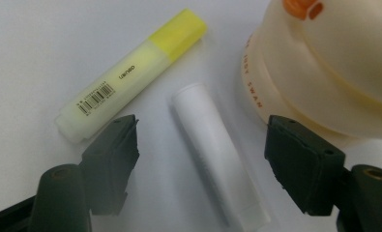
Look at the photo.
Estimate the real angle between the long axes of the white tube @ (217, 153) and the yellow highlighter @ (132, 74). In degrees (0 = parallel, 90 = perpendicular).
67°
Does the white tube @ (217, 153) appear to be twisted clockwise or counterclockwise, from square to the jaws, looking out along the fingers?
Counterclockwise
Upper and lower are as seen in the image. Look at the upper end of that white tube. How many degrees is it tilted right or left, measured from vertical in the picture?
26° left
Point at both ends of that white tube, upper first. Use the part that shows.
(185, 87) and (254, 229)
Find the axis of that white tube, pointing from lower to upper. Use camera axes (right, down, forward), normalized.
(-0.42, -0.89, 0.19)
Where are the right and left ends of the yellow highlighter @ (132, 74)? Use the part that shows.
(199, 15) and (64, 135)
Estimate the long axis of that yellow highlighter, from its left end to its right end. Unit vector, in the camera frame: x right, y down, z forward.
(0.66, -0.70, 0.28)
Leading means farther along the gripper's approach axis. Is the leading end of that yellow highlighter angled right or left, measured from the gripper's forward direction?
Right
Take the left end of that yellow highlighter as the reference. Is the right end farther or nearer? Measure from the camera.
Farther
